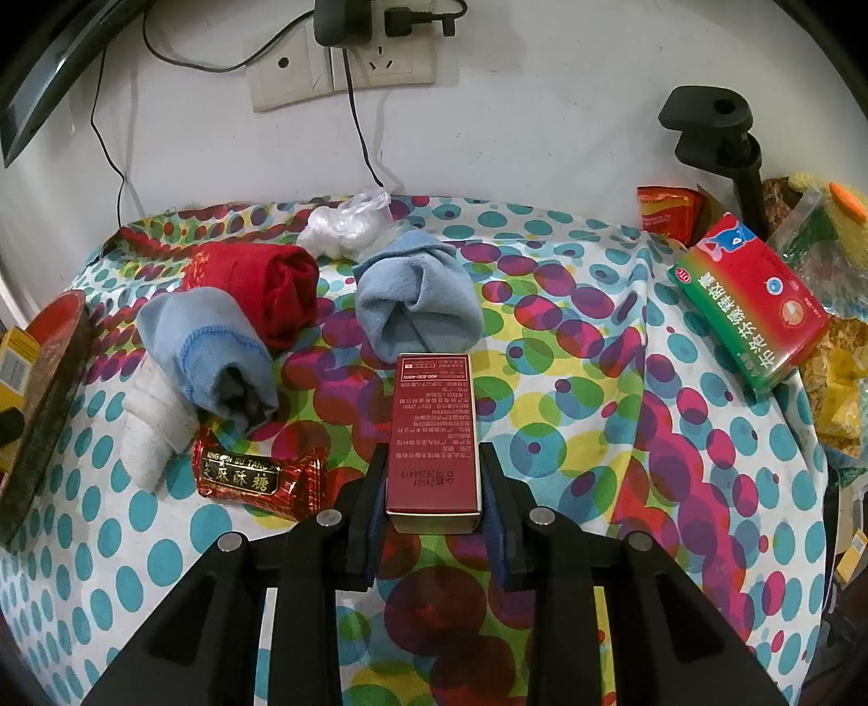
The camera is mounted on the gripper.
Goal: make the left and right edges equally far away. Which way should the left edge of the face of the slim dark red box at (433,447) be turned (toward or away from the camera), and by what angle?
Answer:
turn it 1 deg toward the camera
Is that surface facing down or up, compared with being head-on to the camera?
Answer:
up
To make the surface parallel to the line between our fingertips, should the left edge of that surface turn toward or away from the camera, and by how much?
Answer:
turn it 1 deg toward the camera
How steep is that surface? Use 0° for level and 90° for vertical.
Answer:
1 deg
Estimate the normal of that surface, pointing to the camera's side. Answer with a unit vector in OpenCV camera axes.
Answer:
[-0.01, -0.66, -0.75]
